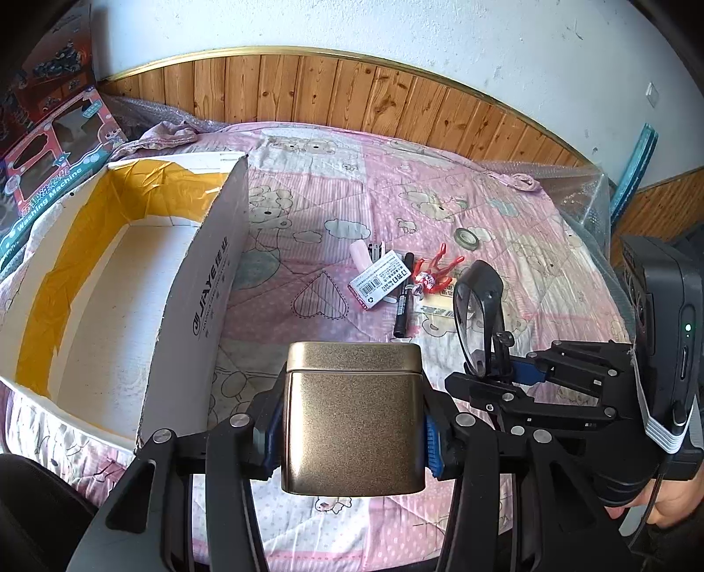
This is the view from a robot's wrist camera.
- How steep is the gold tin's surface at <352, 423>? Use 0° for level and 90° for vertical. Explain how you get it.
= Normal (right, down, forward): (0.07, -0.48, -0.87)
Up: (0.19, -0.60, -0.77)
Result: 11°
